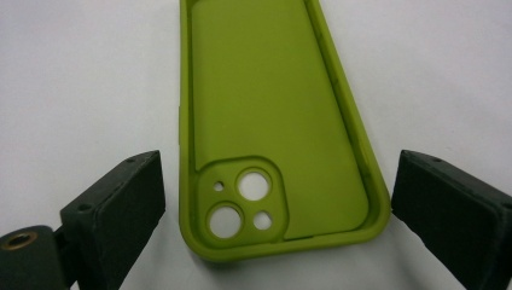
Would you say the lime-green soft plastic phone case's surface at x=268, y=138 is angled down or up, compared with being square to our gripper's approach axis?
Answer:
Up
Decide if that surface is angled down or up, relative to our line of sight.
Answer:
Up
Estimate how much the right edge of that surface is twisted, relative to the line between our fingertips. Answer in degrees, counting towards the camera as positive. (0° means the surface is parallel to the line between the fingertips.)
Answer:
2
